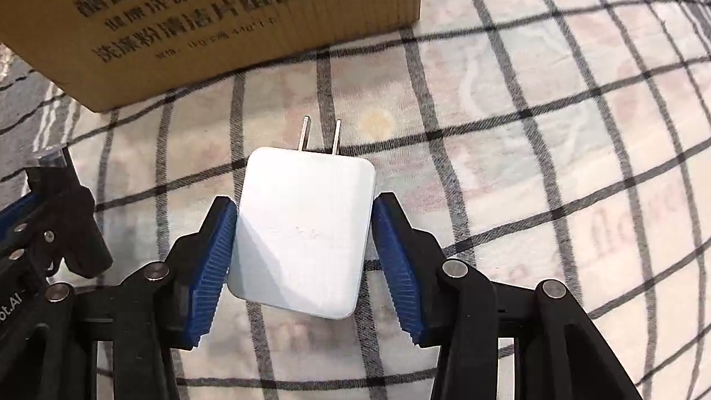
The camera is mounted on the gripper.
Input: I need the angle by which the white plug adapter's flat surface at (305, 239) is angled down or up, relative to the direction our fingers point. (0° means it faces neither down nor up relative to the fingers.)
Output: Up by 33°.
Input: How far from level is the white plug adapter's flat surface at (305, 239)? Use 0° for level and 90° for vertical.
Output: 8°.
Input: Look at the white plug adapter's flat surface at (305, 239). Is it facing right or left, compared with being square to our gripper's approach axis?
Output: Left.
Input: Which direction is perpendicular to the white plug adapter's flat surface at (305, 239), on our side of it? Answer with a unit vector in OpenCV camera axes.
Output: (-0.03, -0.06, -1.00)
